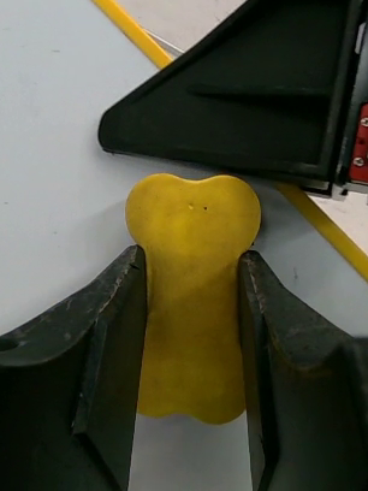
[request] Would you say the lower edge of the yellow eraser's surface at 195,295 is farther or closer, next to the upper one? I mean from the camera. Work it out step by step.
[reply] Normal (right, down, forward): [-0.10, 0.11, -0.99]
Result: Farther
